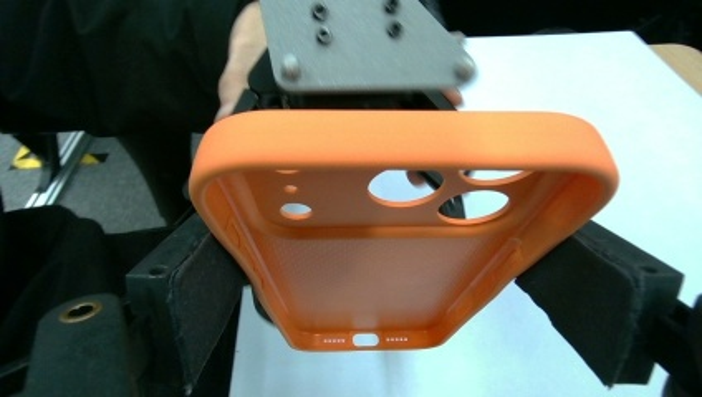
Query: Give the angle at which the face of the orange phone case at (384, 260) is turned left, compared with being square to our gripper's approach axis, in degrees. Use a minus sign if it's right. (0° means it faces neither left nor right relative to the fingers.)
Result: -1
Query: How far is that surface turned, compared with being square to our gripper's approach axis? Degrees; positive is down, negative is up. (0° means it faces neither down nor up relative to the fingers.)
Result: 36
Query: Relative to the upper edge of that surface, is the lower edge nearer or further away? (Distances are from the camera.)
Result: further away
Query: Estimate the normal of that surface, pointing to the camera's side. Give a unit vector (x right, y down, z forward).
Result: (0.01, 0.81, -0.58)
